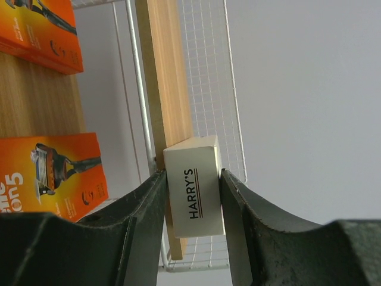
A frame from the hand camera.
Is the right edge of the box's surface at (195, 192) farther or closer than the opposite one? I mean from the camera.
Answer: Closer
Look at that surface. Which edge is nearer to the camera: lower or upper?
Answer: Upper
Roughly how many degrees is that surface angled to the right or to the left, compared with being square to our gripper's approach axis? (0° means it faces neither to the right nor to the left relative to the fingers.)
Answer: 13 deg left
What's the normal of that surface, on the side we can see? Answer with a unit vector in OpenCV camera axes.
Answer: [-0.19, 0.10, -0.98]
